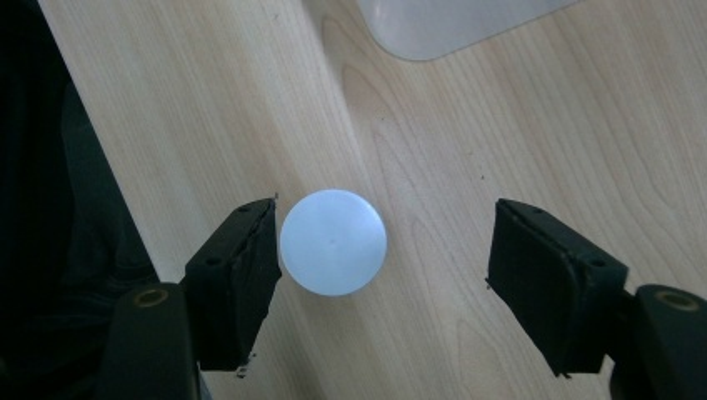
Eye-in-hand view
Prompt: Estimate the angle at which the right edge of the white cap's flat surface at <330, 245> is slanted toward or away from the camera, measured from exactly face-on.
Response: 4° toward

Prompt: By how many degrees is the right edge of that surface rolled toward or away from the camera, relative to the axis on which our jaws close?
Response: 1° toward

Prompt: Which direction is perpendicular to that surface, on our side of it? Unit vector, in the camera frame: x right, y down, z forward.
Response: [-0.02, -0.03, -1.00]

